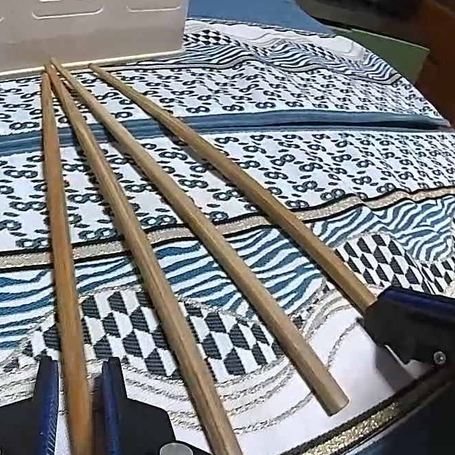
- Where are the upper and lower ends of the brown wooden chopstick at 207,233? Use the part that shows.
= 57,69 and 339,410
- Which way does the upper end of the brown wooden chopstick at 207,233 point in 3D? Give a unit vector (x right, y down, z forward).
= [-0.61, -0.70, 0.38]
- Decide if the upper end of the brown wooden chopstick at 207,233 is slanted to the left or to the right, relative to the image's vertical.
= Left
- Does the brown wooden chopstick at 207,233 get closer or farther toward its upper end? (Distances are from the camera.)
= Farther
